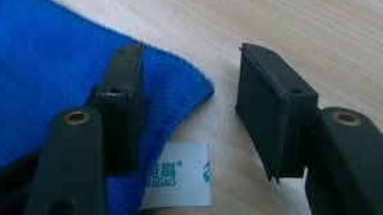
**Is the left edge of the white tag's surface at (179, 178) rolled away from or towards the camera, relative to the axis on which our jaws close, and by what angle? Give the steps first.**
Normal (right, down, forward): [0.04, -0.19, -0.98]
Line between the fingertips: [1.00, 0.00, 0.09]
Result: 3 degrees away from the camera.

